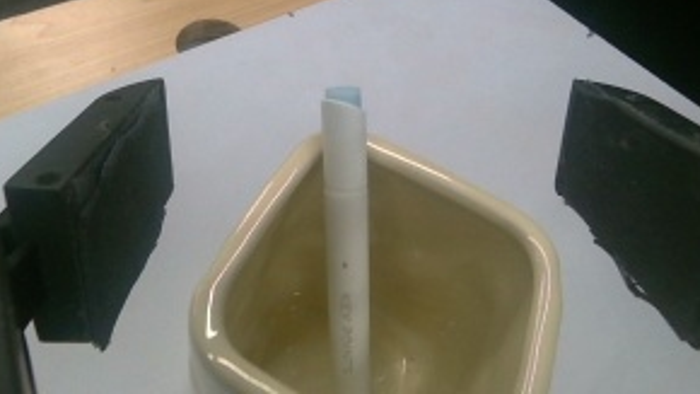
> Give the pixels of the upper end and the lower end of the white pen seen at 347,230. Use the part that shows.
342,87 and 352,392
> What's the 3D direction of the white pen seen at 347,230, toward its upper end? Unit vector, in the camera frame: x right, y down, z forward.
x=-0.03, y=-0.94, z=-0.35
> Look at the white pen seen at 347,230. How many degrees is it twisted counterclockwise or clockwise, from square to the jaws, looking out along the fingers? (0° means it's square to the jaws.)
CCW by 3°
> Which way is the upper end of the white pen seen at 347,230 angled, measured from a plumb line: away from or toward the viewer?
away
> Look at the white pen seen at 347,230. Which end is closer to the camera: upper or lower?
upper
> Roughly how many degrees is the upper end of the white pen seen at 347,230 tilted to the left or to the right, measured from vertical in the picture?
left by 2°
